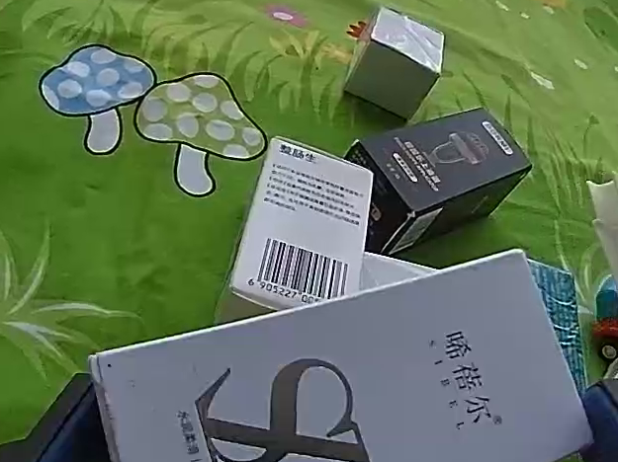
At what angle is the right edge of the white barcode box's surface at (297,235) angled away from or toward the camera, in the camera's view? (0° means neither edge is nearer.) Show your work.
Normal (right, down, forward): x=0.30, y=-0.56, z=-0.77
Result: 20 deg away
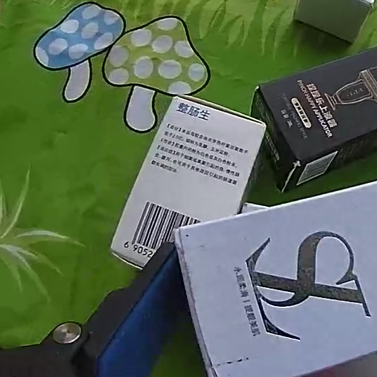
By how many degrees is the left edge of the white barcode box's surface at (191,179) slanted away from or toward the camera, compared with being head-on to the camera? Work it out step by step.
Normal (right, down, forward): x=-0.11, y=-0.31, z=-0.95
Result: 6 deg away
